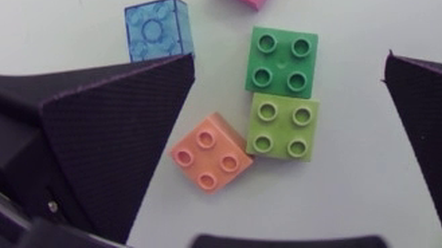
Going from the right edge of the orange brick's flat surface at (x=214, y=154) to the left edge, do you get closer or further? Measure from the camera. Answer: Further.
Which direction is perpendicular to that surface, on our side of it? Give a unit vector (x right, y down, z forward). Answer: x=-0.21, y=0.15, z=-0.96
